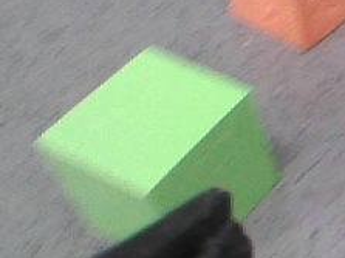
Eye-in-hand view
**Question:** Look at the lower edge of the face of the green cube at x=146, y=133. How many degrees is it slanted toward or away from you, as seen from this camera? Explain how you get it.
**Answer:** Normal (right, down, forward): x=-0.30, y=-0.64, z=-0.71
Result: Toward me by 42 degrees

